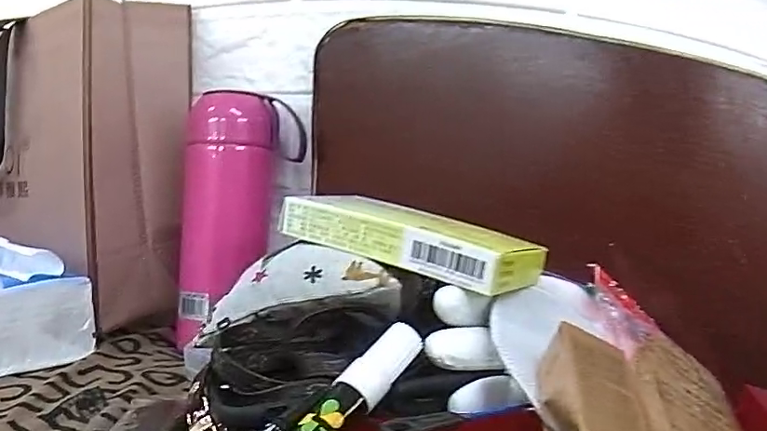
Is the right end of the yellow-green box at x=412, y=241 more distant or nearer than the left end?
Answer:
Nearer.
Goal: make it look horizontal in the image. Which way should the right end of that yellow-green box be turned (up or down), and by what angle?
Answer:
Turn it up by 15°.
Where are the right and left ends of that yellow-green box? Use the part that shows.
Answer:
x=541, y=280 and x=282, y=211
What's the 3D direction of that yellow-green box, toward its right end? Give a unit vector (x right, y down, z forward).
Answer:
[0.87, 0.19, -0.45]
